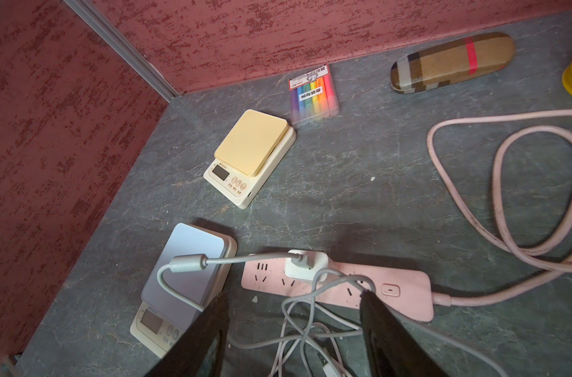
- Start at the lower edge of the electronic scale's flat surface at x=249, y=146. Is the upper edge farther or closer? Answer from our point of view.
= farther
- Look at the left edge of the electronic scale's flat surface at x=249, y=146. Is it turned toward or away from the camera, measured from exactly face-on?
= away
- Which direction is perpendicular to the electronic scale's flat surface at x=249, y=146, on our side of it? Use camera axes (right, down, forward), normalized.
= x=-0.39, y=-0.43, z=-0.81
